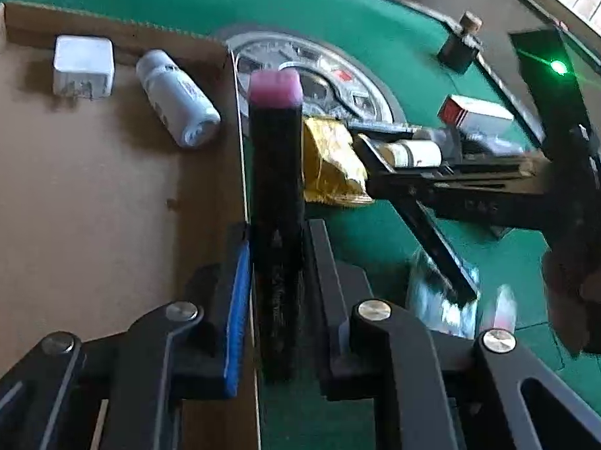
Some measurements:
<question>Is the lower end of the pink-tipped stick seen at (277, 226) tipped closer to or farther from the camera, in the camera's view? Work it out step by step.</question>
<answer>Ends: lower (280, 381); upper (275, 70)
Axis, upper to lower (right, down, forward): [0.00, 0.90, 0.45]
Result: farther</answer>
